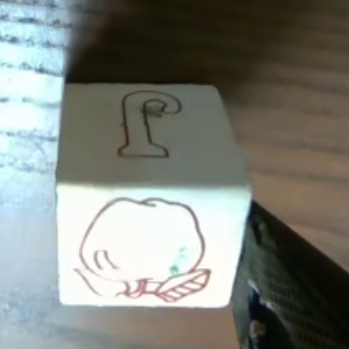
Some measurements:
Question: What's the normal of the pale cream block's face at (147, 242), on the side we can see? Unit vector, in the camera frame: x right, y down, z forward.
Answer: [0.14, 0.67, -0.73]

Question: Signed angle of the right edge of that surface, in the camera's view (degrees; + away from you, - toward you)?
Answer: 8

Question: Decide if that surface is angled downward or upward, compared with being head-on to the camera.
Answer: Down.

